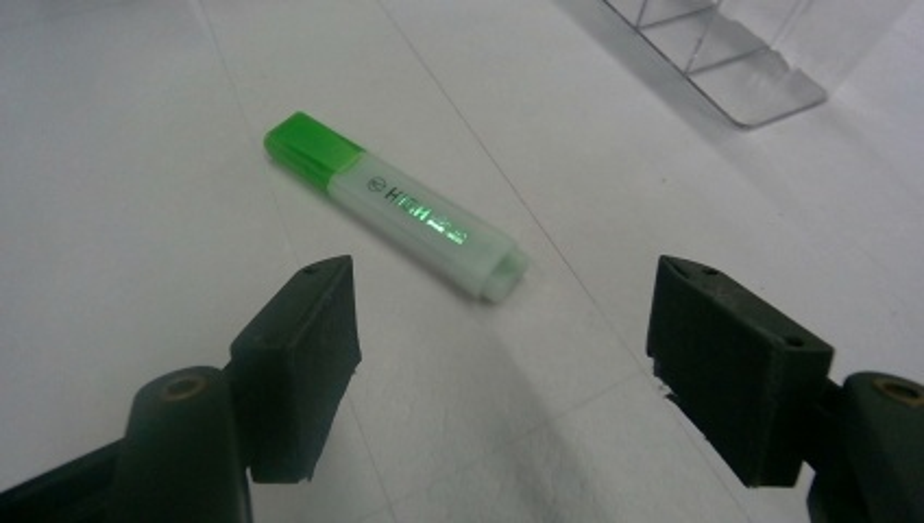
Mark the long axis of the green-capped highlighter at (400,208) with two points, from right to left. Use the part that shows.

(516,284) and (273,125)

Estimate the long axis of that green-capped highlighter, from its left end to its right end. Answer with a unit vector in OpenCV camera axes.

[0.79, 0.52, -0.31]

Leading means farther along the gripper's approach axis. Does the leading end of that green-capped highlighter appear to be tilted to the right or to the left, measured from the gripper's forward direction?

to the left

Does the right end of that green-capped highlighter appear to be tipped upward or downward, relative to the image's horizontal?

downward

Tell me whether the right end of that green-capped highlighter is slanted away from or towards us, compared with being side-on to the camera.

towards us

